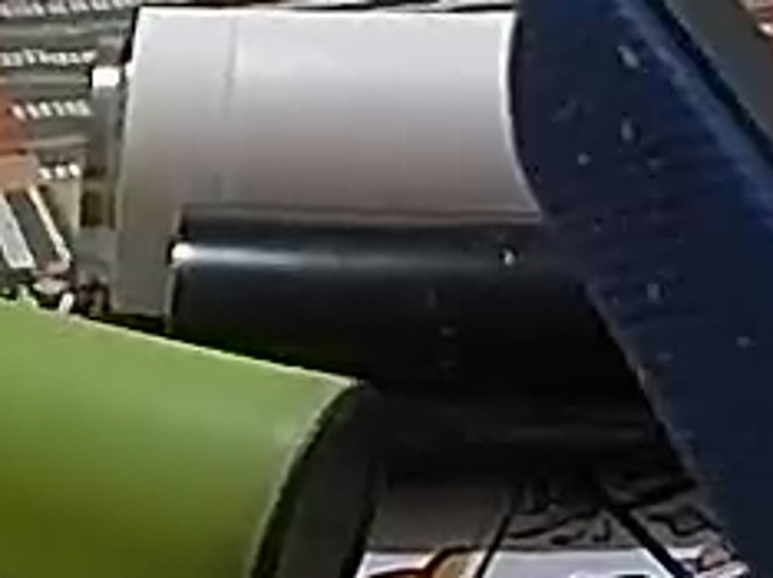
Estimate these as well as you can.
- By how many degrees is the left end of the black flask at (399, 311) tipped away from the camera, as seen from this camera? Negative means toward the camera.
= -8
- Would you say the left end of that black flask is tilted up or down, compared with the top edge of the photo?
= Up
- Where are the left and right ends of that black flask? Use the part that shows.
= (158, 268) and (640, 345)
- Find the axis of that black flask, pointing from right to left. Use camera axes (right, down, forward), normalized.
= [-0.97, -0.19, -0.13]
